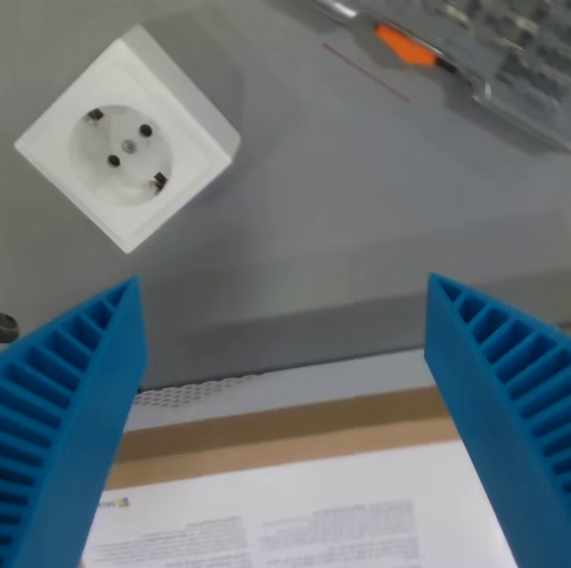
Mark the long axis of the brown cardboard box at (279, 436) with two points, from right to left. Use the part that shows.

(452, 411) and (104, 463)

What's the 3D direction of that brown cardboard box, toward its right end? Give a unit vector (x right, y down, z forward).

(0.99, -0.16, -0.05)

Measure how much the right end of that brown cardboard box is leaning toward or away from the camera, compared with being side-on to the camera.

Toward by 5 degrees

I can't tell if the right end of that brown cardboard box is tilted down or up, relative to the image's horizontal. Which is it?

Up

